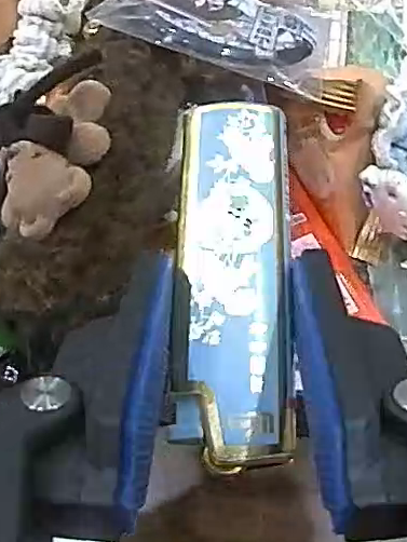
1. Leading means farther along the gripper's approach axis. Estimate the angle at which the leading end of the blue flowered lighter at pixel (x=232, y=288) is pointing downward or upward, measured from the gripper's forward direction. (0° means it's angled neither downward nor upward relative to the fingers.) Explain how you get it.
Ends: upper (x=234, y=103); lower (x=229, y=472)
Axis, lower to upper (right, down, forward): x=0.03, y=-0.92, z=0.39
Fingers: x=0.03, y=-0.51, z=0.86
Result: Up by 37°
